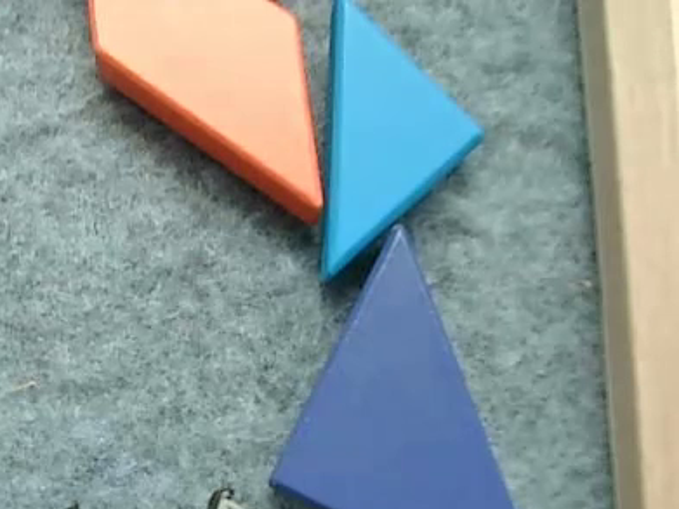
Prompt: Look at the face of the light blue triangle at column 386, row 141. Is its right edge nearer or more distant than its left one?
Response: More distant

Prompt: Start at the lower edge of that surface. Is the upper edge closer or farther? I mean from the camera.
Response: Farther

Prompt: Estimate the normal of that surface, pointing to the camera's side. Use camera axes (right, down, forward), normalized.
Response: [0.14, -0.27, -0.95]

